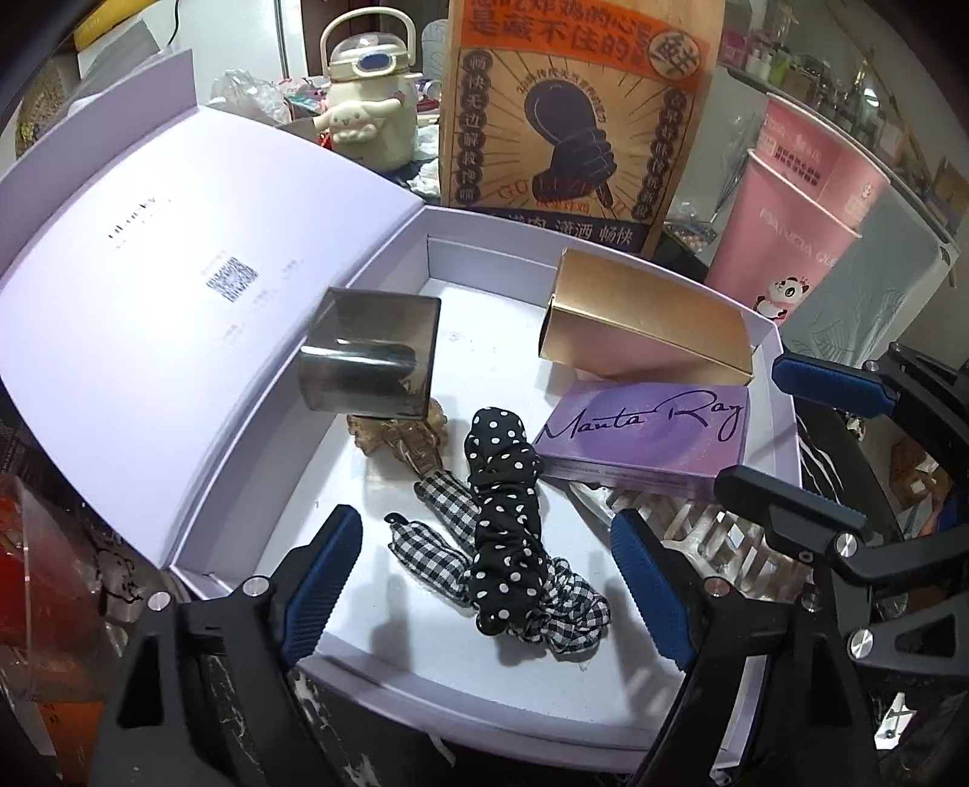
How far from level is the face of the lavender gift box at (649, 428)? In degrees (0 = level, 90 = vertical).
38°.

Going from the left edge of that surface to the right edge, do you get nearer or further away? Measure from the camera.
Nearer.

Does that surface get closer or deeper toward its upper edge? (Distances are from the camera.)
Deeper.

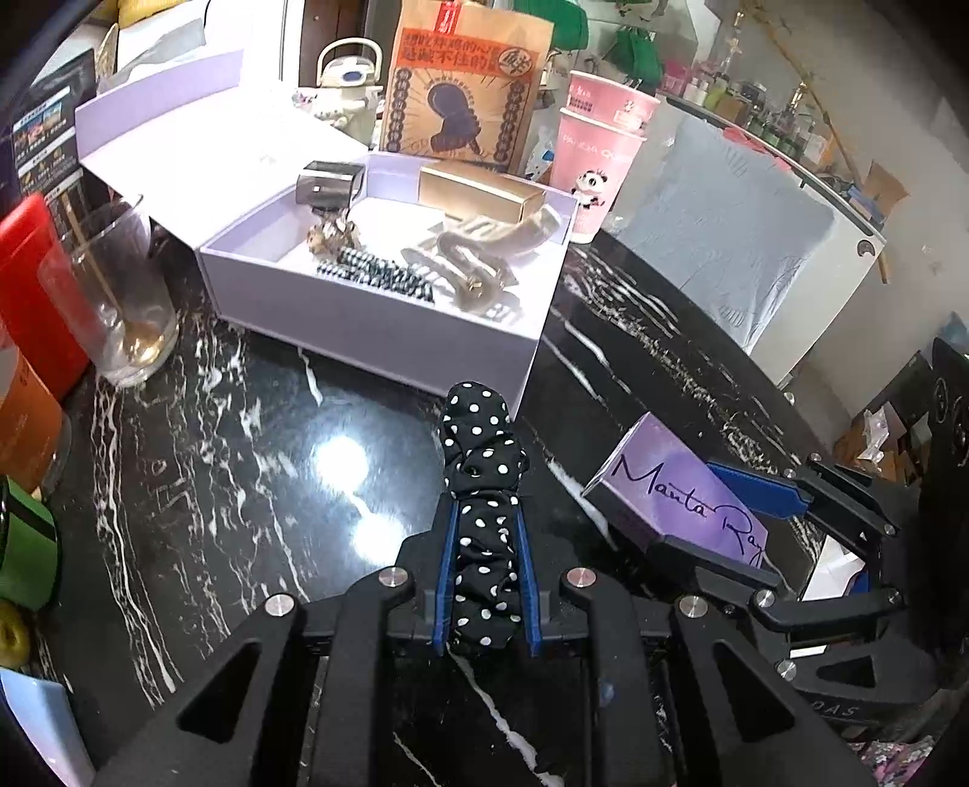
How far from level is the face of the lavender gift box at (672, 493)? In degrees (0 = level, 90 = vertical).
4°.

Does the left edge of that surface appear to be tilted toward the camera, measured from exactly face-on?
Yes.

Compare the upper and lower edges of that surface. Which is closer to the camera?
Lower.

